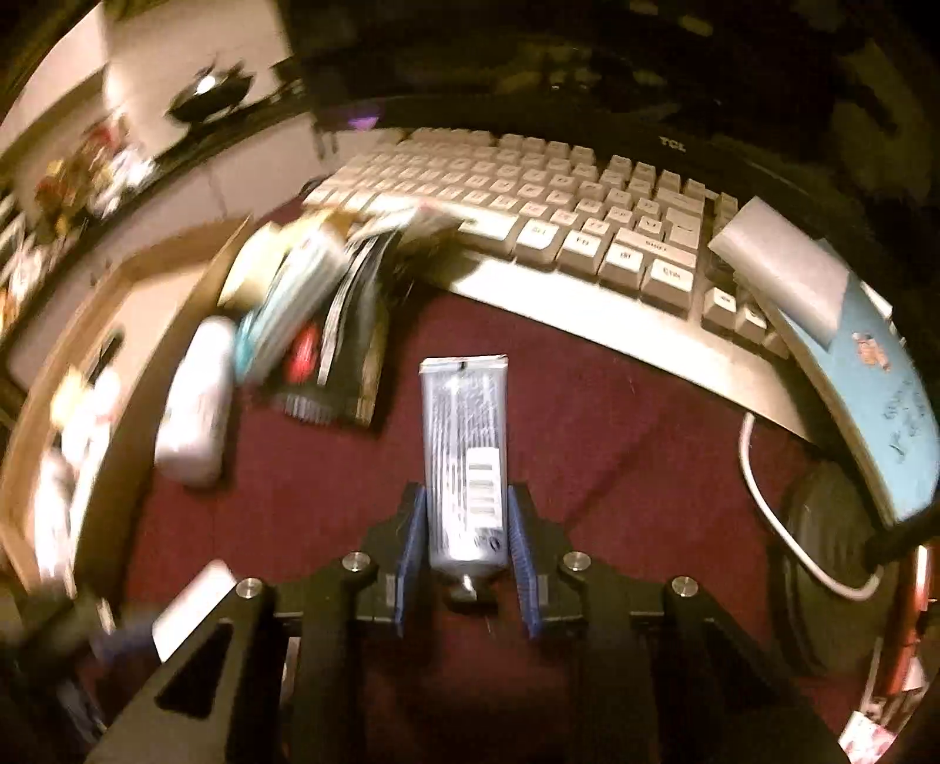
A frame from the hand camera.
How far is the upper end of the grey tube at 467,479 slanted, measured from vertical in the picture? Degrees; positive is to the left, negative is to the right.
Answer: 0
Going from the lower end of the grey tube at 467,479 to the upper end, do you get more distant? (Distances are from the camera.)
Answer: Yes.
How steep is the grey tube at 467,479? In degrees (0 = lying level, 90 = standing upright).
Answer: 2 deg.
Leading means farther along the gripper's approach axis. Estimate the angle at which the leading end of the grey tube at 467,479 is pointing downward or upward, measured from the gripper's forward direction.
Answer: Upward by 44 deg.
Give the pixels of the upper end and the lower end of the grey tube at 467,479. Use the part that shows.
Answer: 467,355 and 467,601
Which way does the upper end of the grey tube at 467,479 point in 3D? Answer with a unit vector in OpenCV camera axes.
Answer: [0.00, -0.83, 0.56]
